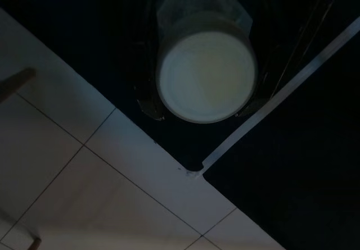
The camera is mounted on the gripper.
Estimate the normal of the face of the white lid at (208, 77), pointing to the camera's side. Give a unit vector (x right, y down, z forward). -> (0.05, 0.49, -0.87)
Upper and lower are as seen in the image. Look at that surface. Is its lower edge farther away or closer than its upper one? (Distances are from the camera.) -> Farther away
